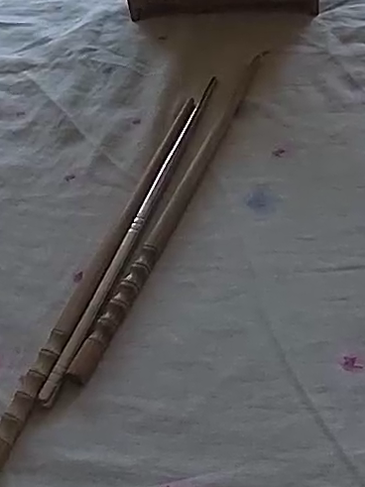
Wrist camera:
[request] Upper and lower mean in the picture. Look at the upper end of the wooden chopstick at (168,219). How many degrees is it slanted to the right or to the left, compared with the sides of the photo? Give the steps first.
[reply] Ends: upper (261,53); lower (72,379)
Result: 30 deg right
